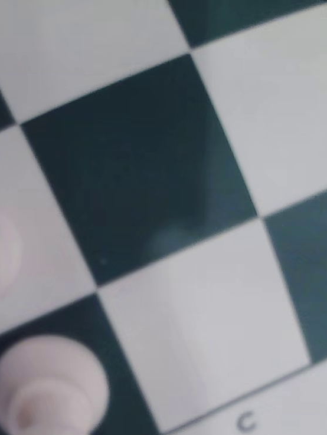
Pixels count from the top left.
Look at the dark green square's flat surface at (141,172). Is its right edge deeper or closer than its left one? Deeper
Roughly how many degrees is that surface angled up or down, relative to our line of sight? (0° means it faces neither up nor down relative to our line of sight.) Down by 7°
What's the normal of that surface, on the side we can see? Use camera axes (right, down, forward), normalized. (0.18, 0.19, -0.97)
